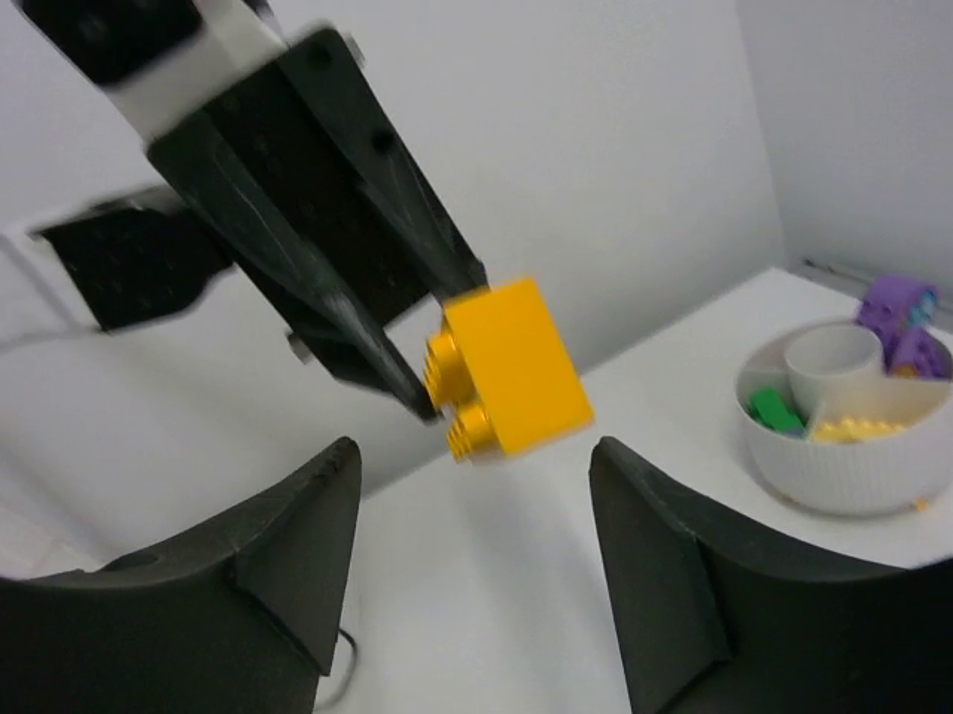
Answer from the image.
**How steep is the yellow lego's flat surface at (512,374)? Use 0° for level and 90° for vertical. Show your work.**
Normal (right, down, forward): (-0.03, -0.30, -0.96)
Up: (-0.43, -0.78, -0.45)
Result: 48 deg

